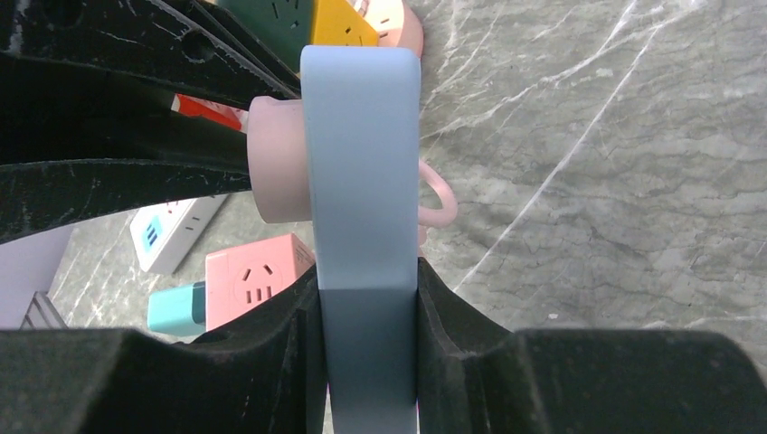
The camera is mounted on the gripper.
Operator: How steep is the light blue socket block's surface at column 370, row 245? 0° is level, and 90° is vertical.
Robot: 50°
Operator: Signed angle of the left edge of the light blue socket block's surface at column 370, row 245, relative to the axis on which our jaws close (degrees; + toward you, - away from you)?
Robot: 2
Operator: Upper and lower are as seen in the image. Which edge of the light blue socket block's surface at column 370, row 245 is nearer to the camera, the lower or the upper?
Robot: Upper
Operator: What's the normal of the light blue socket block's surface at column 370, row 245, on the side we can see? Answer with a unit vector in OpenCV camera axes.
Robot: x=0.01, y=0.34, z=-0.94
